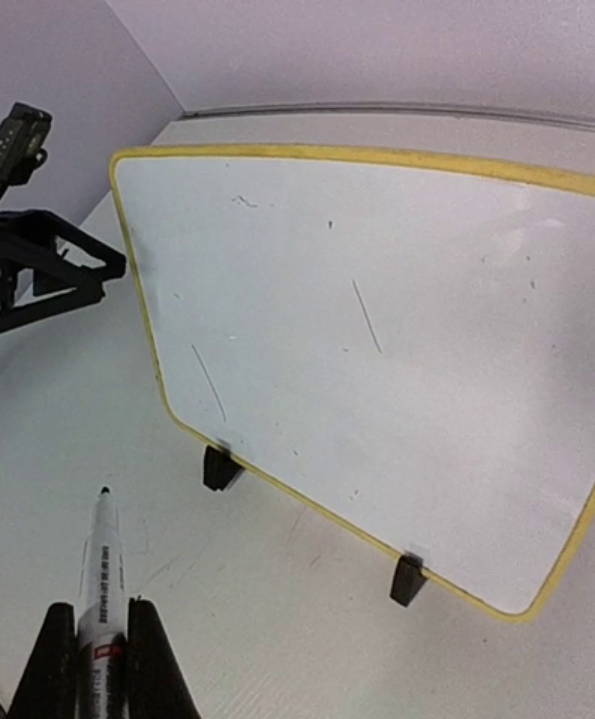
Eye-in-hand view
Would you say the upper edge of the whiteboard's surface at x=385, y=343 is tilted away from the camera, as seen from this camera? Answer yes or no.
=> no
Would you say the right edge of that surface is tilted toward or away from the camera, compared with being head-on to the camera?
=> toward the camera
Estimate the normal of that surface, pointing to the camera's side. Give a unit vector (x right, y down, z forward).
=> (-0.60, 0.44, -0.67)
